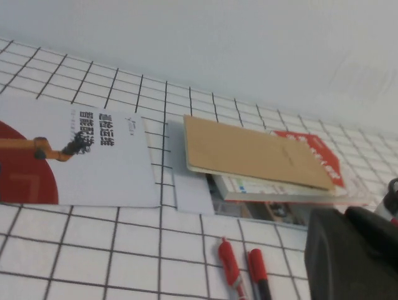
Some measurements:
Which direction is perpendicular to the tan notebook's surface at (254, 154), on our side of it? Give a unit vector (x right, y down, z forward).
(0.28, -0.81, -0.52)
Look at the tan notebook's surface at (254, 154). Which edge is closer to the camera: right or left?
Left.
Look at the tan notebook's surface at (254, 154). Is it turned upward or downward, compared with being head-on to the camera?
Up.
